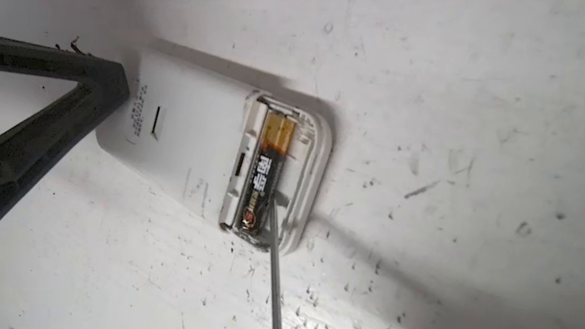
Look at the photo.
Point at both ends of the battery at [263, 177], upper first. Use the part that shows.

[282, 113] and [244, 239]

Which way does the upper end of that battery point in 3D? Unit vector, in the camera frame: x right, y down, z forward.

x=0.32, y=-0.94, z=-0.10

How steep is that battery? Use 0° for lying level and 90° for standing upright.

1°.

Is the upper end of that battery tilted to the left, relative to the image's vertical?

No.

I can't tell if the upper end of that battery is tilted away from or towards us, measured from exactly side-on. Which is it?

Towards us.

